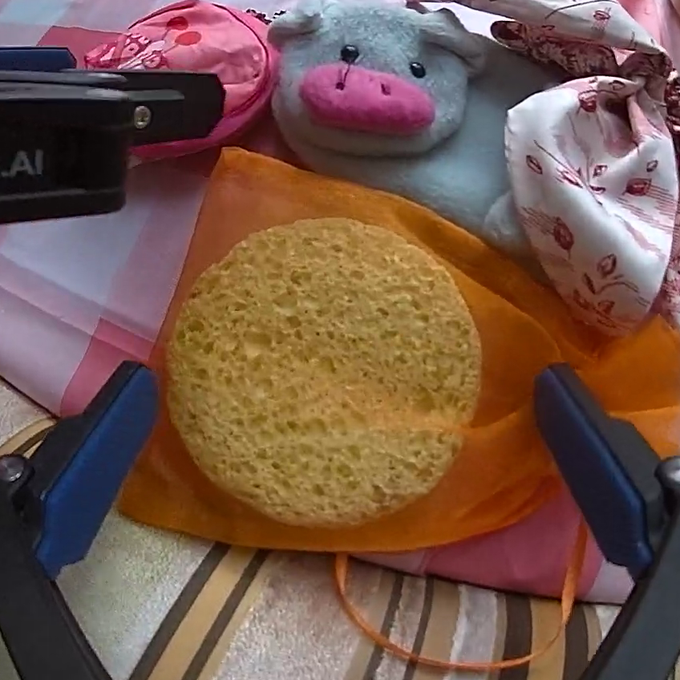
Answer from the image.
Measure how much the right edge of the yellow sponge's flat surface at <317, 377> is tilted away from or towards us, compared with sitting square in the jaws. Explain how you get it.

Normal (right, down, forward): x=-0.07, y=-0.17, z=-0.98
Line between the fingertips: x=1.00, y=0.00, z=-0.01
Result: 3° towards

